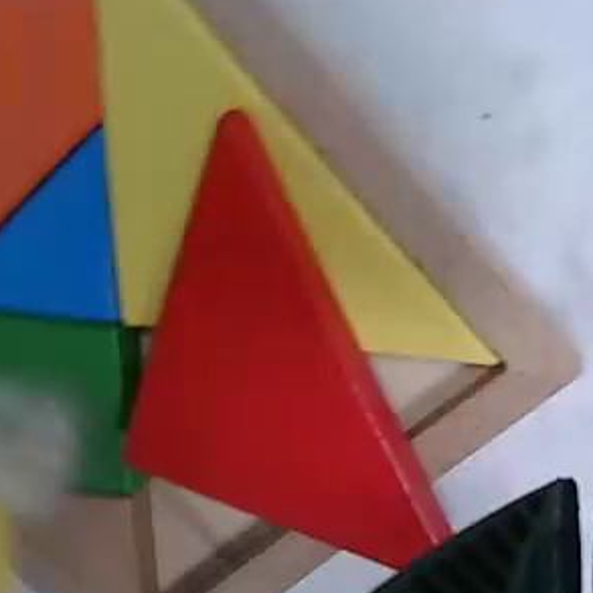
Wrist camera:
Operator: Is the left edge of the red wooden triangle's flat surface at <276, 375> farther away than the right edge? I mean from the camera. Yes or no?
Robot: yes
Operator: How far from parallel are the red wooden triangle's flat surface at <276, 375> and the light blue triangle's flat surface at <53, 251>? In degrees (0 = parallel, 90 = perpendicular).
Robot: 2 degrees
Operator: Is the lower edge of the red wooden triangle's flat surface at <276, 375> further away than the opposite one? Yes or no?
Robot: yes
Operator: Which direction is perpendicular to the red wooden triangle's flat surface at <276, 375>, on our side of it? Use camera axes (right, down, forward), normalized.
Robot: [-0.37, 0.35, -0.86]
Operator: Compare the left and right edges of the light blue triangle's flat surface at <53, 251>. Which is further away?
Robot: left
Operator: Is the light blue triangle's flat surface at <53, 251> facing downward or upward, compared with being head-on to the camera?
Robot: down
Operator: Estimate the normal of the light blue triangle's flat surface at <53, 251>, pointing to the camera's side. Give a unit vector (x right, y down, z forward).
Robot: [-0.35, 0.36, -0.86]
